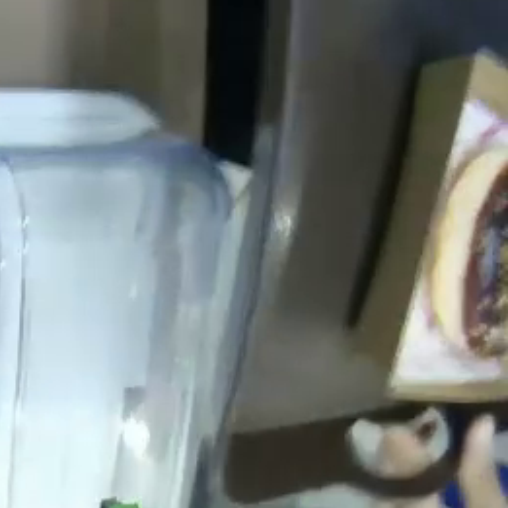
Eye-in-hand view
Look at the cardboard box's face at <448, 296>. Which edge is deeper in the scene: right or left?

the right edge

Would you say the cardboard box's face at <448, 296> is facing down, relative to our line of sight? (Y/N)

Y

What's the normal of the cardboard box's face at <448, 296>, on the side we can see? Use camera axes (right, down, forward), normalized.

x=0.50, y=0.29, z=-0.82

